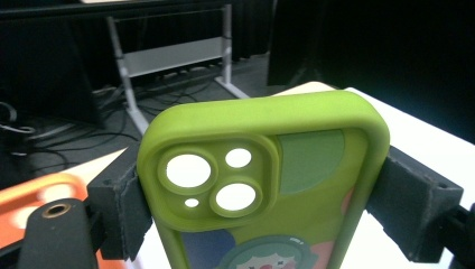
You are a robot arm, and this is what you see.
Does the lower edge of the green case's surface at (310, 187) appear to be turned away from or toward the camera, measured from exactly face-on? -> Away
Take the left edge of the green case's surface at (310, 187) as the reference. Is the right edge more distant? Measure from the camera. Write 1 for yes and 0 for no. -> 1
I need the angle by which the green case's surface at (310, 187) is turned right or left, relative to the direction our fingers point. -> Right by 6 degrees
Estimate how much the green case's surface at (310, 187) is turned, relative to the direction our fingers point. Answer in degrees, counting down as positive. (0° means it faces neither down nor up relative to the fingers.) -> 14
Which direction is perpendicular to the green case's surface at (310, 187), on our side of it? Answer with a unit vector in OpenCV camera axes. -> [0.11, 0.52, -0.85]
